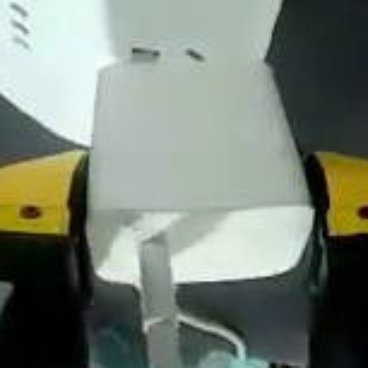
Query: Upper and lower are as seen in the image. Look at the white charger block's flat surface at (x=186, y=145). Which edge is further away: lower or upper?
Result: The upper edge.
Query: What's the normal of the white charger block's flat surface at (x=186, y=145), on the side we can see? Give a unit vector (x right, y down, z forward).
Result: x=-0.06, y=-0.61, z=-0.79
